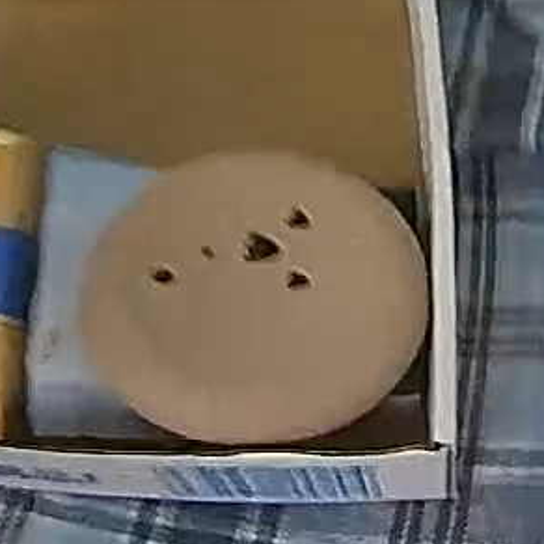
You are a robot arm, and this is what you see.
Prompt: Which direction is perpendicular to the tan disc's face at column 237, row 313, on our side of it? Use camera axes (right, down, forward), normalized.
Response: x=-0.07, y=-0.48, z=-0.87

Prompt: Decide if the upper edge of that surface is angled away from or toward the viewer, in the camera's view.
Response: Away

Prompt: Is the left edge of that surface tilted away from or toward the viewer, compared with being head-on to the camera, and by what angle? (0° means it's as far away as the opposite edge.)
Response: 6 degrees away

